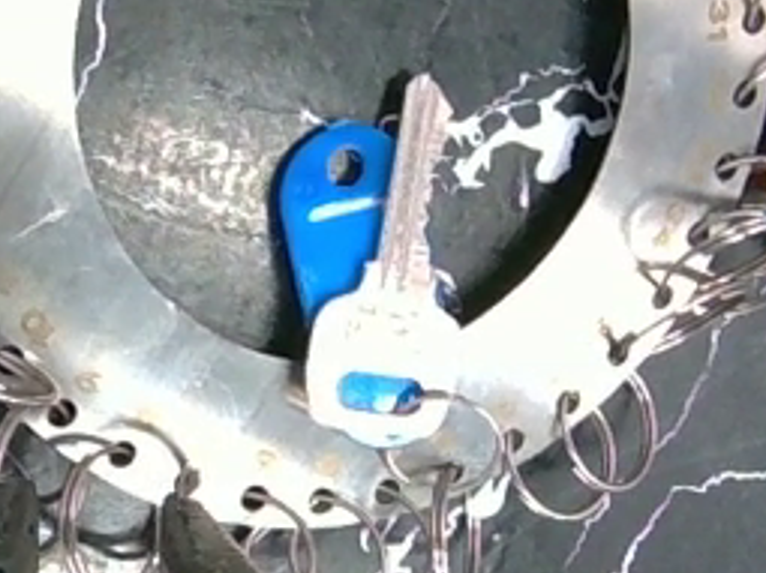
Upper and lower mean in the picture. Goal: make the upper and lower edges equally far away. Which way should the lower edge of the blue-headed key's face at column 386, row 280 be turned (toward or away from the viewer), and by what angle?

Turn it 1° away from the viewer.

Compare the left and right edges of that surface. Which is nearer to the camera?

Left.

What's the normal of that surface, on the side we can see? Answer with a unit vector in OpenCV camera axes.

x=0.37, y=-0.01, z=-0.93

